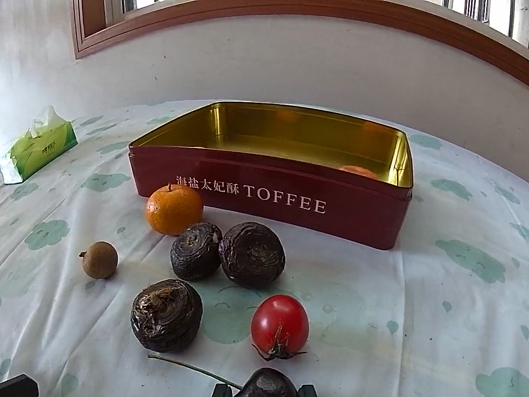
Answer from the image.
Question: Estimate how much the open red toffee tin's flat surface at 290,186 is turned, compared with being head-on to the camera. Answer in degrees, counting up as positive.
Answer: -23

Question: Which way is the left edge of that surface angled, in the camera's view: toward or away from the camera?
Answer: away

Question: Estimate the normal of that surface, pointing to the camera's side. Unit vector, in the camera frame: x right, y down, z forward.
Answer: [-0.36, 0.42, -0.83]

